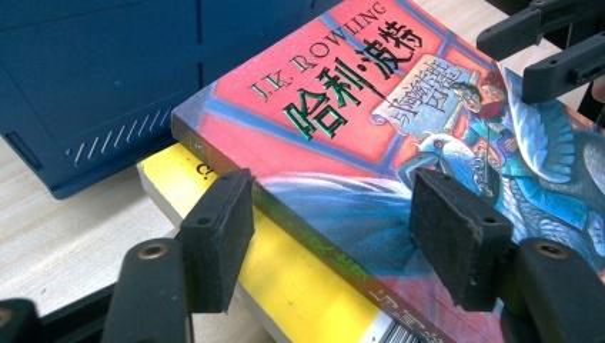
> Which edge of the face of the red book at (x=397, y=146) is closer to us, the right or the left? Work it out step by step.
Normal (right, down, forward): [0.23, -0.46, -0.86]
Result: left
